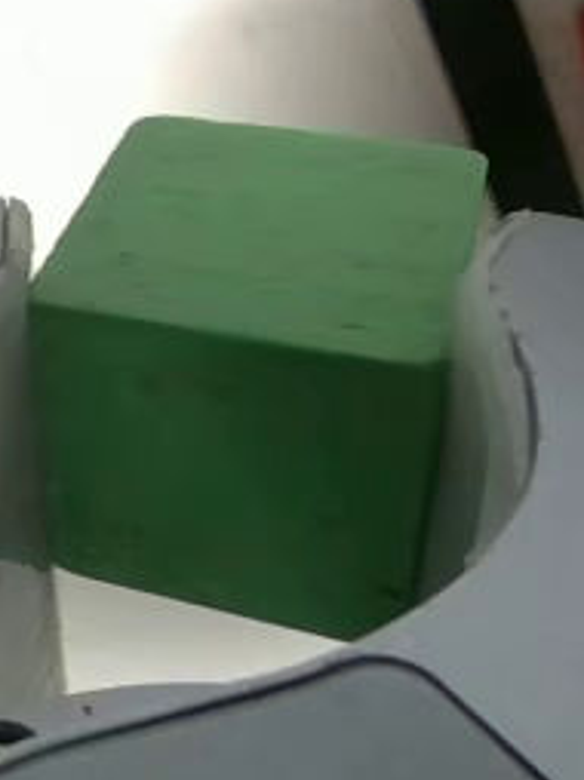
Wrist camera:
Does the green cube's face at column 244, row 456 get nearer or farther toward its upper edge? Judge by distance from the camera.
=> nearer
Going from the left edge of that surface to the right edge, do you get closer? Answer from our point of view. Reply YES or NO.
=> YES
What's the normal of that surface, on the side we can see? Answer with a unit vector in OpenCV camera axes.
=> (-0.17, 0.55, -0.82)
